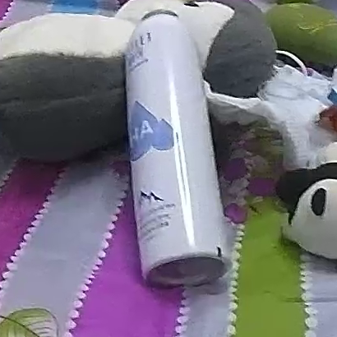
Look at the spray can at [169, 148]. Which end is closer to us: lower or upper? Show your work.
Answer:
Ends: upper [156, 10]; lower [189, 286]
Axis, lower to upper (right, down, forward): (-0.11, -0.86, 0.51)
Result: lower
